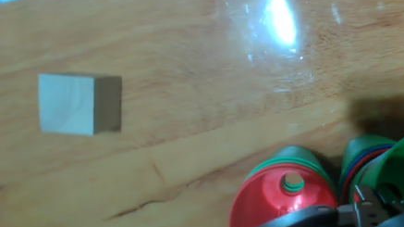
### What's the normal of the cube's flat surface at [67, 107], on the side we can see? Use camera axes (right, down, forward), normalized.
x=-0.23, y=0.13, z=-0.96

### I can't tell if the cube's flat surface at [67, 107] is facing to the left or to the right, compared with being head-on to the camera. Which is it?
Left.

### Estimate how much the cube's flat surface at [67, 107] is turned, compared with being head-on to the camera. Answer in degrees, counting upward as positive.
-7

